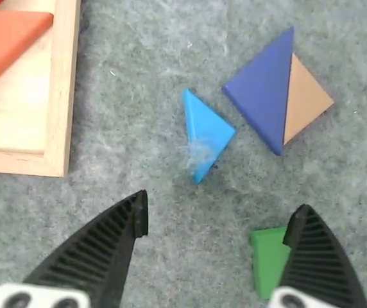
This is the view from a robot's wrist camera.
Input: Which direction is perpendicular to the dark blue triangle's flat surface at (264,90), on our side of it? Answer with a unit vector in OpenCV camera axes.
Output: (0.11, 0.05, -0.99)
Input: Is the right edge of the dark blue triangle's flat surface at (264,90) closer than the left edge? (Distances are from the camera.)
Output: no
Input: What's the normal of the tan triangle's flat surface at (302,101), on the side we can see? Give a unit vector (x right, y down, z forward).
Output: (0.11, 0.05, -0.99)
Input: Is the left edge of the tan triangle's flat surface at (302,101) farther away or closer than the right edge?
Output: closer
